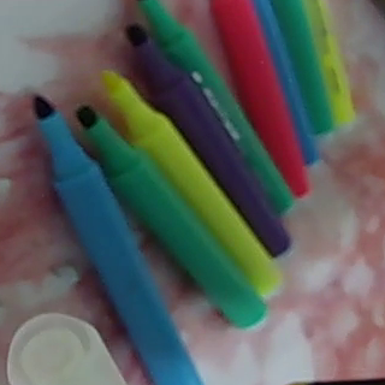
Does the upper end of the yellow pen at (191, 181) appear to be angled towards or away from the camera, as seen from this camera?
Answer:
Towards.
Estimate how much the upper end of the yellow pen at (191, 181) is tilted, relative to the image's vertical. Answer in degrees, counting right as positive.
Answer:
-39
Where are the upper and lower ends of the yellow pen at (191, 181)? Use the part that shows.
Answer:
(103, 72) and (278, 290)
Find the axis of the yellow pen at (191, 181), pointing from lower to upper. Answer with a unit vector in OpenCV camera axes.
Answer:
(-0.53, -0.66, -0.53)
